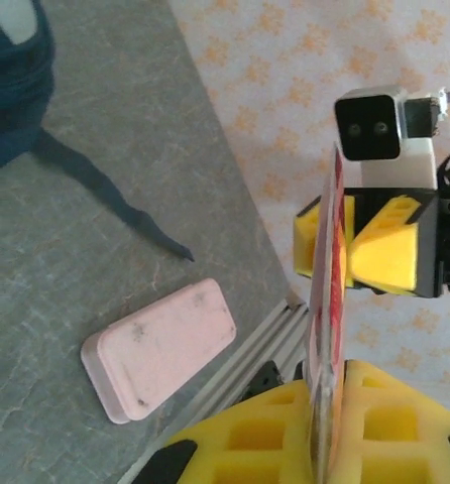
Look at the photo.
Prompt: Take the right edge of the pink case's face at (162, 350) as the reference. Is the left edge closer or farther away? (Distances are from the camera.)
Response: Closer

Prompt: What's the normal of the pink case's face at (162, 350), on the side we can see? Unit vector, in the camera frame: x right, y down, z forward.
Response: [0.78, -0.31, -0.54]

